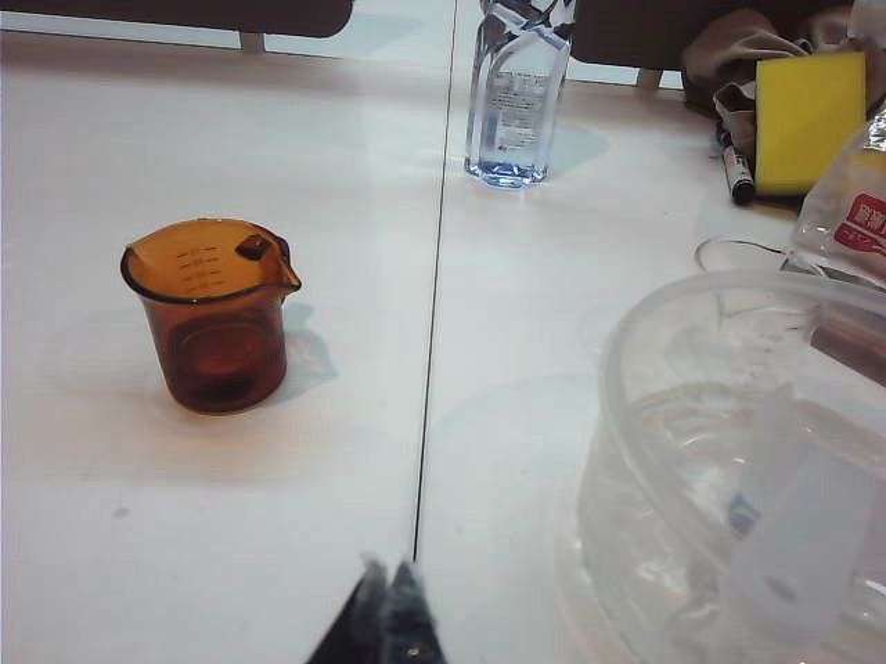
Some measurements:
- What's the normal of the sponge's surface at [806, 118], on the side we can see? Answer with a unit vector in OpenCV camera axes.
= [-0.40, -0.19, -0.90]
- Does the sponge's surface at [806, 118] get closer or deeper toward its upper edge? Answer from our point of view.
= Deeper
